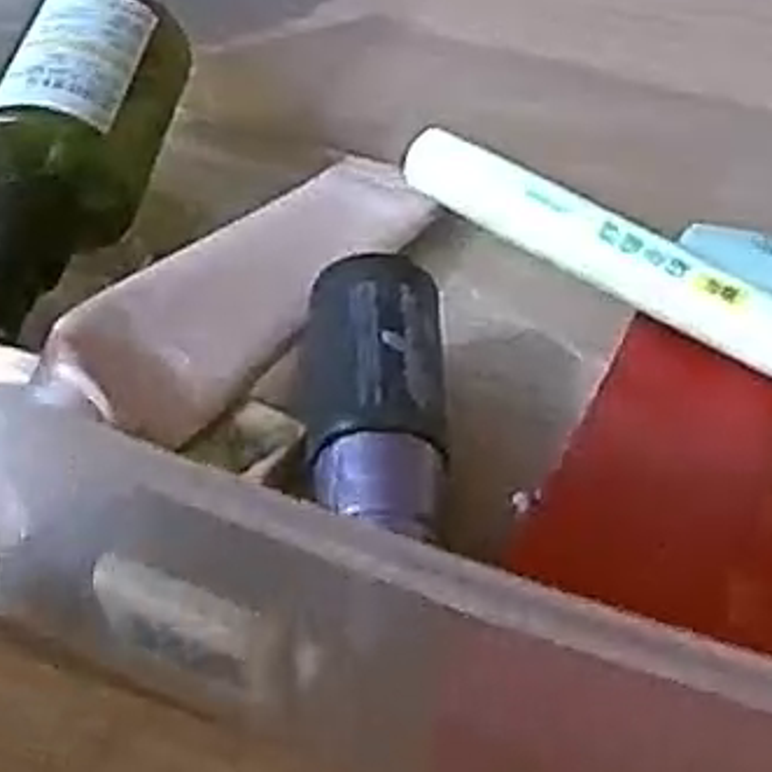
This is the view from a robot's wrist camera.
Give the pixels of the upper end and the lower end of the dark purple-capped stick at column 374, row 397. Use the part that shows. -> column 373, row 252 and column 375, row 541
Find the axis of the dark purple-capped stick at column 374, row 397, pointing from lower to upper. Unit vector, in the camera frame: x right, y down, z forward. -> [-0.01, -0.81, 0.58]
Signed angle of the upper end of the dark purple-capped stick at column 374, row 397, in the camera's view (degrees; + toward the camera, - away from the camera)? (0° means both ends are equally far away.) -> -35
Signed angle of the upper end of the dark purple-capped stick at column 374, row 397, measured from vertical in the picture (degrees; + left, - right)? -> 0
